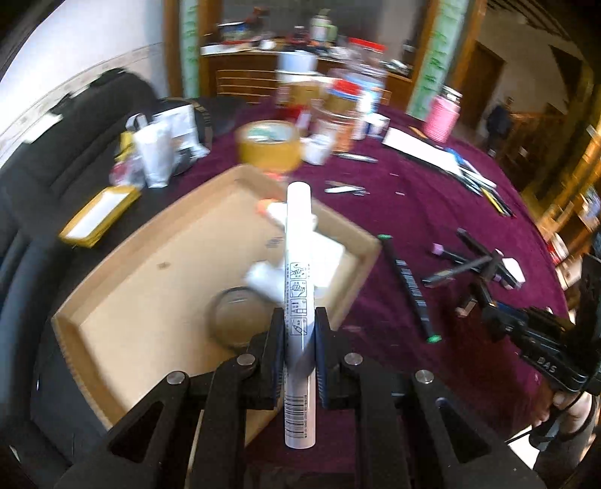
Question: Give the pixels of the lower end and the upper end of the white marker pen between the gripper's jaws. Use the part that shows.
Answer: (299, 448) and (298, 182)

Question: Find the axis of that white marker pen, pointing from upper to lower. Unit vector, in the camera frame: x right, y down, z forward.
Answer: x=0.00, y=0.94, z=-0.33

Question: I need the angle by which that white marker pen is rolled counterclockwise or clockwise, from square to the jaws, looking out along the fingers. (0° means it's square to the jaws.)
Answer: 0 degrees.

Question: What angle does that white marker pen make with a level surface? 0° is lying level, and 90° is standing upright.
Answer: 17 degrees.

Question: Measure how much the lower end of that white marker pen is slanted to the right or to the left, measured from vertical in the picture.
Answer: 0 degrees.

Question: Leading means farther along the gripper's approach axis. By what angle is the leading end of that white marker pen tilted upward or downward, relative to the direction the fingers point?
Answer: 57 degrees up.

